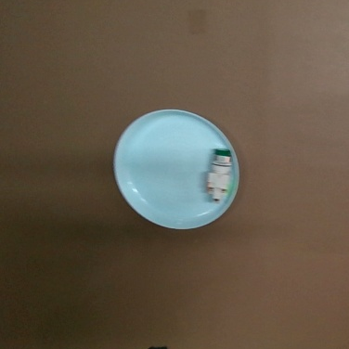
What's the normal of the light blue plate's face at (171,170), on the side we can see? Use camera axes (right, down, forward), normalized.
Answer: [-0.25, 0.20, -0.95]
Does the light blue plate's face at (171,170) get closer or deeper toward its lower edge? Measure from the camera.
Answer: Deeper
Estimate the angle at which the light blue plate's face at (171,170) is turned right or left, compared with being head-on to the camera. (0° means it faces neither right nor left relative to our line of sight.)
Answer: 15° left
